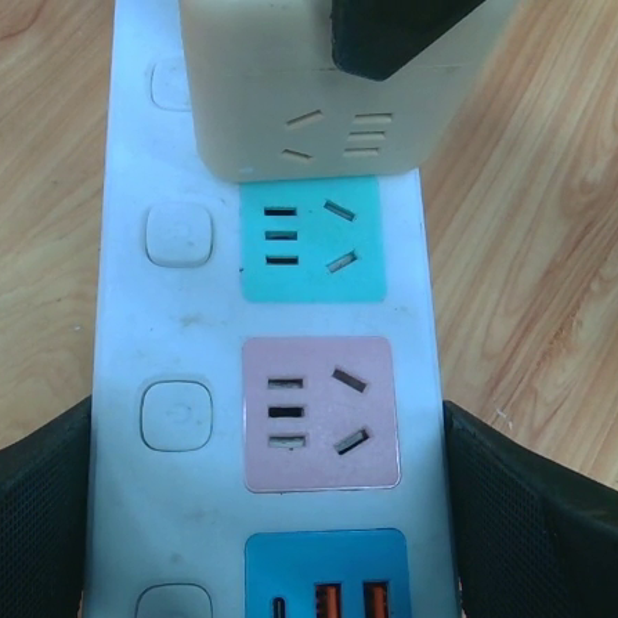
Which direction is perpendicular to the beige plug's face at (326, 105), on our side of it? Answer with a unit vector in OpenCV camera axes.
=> [0.06, 0.95, -0.30]
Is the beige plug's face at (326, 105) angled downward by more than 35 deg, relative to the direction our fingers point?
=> no
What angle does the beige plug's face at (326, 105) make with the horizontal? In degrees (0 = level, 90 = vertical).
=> 90 deg
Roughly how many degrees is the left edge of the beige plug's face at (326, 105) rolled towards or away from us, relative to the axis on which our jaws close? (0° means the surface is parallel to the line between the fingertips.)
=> 4 deg towards
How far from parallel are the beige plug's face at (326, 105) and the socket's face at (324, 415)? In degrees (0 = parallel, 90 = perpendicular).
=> 89 deg
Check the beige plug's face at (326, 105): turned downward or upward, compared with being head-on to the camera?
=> down
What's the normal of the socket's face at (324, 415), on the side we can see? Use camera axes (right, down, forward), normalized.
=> [0.12, -0.31, -0.94]
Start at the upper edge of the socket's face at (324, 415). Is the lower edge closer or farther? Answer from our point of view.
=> closer
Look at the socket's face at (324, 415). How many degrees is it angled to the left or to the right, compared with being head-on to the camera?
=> 9 deg right
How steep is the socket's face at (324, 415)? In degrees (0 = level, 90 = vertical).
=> 1 deg
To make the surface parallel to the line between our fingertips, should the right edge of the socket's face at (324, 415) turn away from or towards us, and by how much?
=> turn it 5 deg towards us
